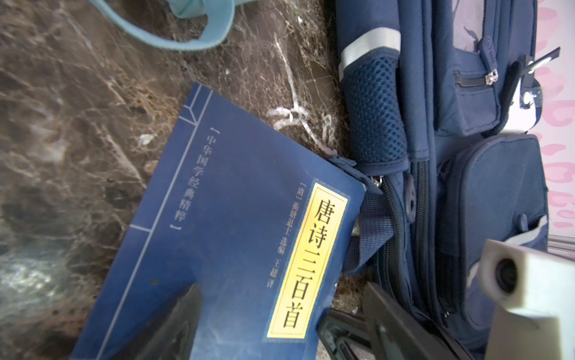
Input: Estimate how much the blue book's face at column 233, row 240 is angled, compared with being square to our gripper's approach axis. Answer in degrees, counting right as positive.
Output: 31
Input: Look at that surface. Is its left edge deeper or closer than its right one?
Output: Closer.
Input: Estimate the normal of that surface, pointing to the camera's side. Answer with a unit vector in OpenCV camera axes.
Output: [0.51, 0.01, -0.86]
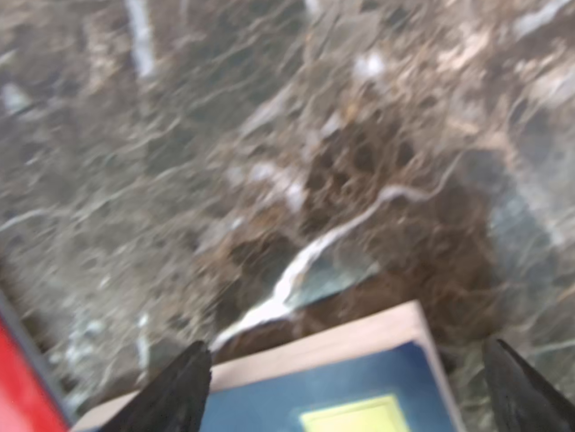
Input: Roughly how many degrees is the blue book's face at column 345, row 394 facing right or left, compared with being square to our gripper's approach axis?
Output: 6° left.
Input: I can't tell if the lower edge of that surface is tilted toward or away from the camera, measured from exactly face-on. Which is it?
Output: Away.
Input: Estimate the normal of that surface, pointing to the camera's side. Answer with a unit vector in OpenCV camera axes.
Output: [-0.27, 0.33, -0.90]
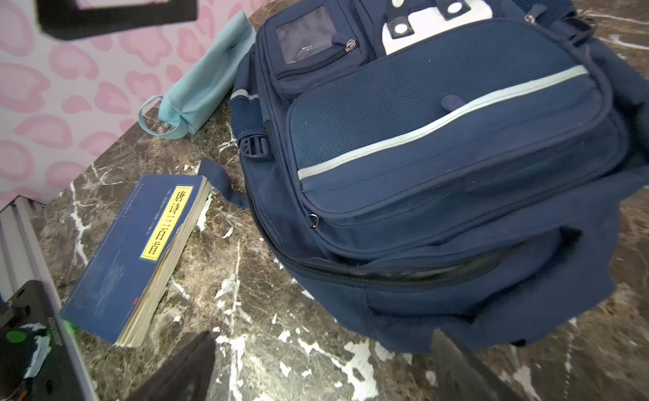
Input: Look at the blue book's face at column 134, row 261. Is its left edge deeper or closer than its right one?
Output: Deeper.
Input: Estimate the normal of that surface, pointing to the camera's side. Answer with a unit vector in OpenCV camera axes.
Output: [-0.29, -0.46, -0.84]
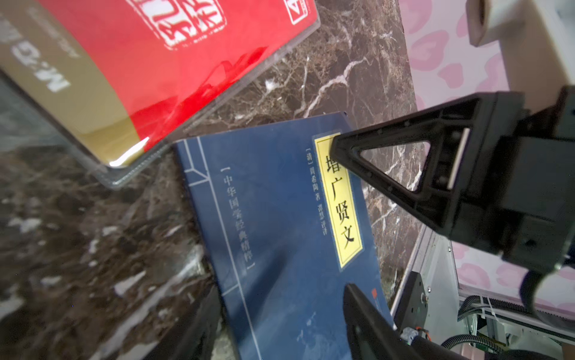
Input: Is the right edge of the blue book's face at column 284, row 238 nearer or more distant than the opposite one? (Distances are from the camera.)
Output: More distant.
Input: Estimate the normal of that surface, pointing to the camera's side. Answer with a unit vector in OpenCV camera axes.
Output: [0.65, -0.05, -0.76]
